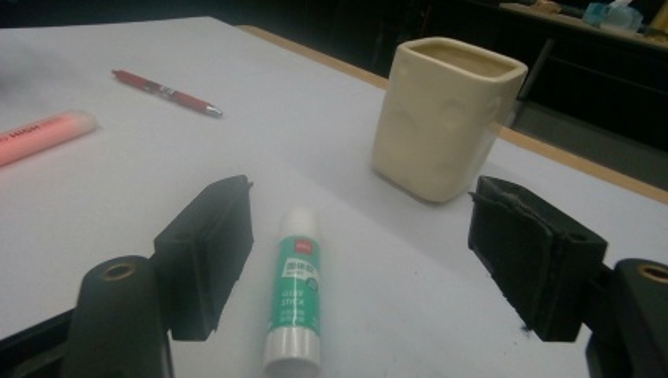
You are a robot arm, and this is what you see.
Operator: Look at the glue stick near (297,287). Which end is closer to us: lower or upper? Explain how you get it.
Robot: Ends: upper (302,208); lower (291,377)
Axis, lower to upper (right, down, forward): x=-0.02, y=-0.66, z=0.75
Result: lower
